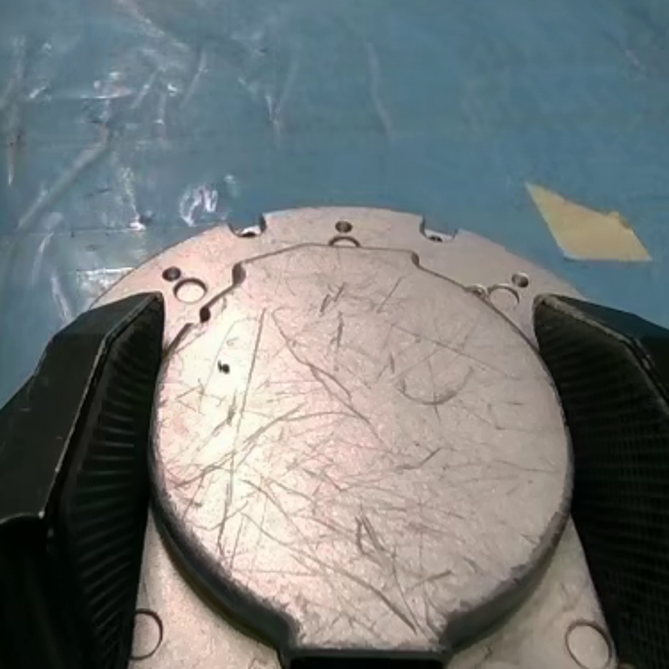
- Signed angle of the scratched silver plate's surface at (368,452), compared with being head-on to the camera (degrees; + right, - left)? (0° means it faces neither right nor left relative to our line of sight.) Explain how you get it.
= Normal (right, down, forward): (0.08, -0.64, -0.77)
Result: 8
